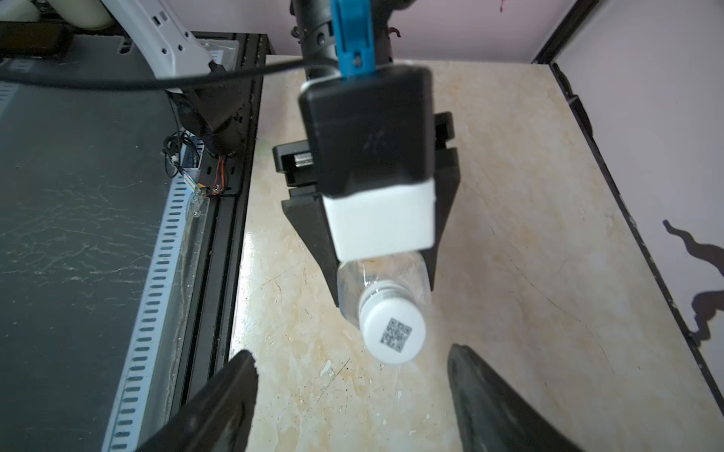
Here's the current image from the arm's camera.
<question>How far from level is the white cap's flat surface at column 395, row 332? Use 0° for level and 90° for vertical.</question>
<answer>29 deg</answer>
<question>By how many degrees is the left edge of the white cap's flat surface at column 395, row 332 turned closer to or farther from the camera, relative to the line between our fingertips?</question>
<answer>0 deg</answer>
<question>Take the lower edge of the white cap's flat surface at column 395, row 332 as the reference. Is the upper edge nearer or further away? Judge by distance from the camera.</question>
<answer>nearer</answer>
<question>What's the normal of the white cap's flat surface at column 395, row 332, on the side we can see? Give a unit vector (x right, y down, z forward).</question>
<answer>x=0.03, y=0.11, z=-0.99</answer>
